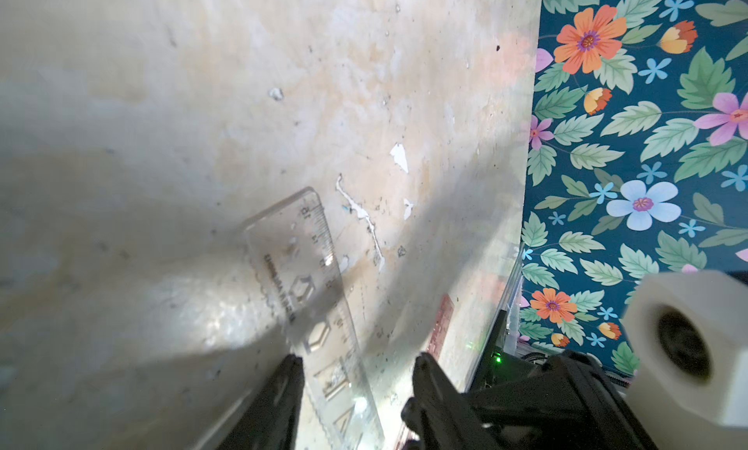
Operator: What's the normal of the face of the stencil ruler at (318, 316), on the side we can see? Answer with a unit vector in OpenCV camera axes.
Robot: x=0.80, y=0.13, z=-0.58
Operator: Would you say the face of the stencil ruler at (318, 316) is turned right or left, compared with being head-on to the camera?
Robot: right
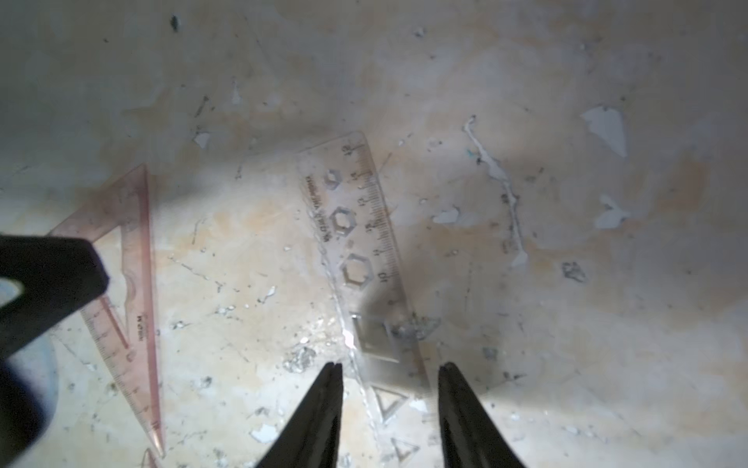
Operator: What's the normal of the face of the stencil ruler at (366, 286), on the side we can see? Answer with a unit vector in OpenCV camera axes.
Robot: x=-0.17, y=0.12, z=-0.98
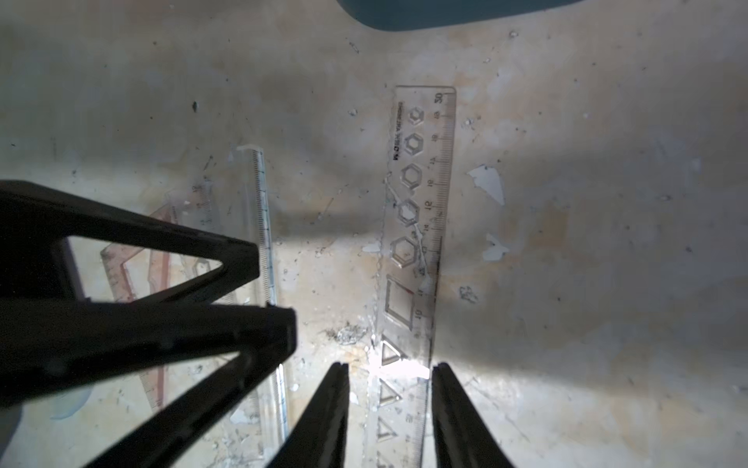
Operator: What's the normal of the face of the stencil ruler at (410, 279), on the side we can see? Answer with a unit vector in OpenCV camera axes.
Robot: x=-0.27, y=0.04, z=-0.96
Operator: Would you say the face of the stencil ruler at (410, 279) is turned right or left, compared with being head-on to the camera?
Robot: left
